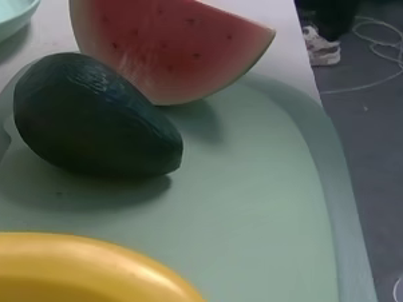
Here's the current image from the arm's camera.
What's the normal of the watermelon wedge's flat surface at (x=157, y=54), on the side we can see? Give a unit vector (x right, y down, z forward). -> x=-0.21, y=0.15, z=-0.97
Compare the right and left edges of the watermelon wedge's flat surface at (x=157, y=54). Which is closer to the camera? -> right
